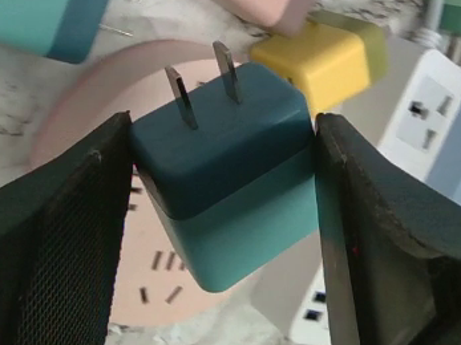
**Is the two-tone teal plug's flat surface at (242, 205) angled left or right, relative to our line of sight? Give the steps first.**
Normal (right, down, forward): [0.44, 0.57, -0.69]
Result: Right

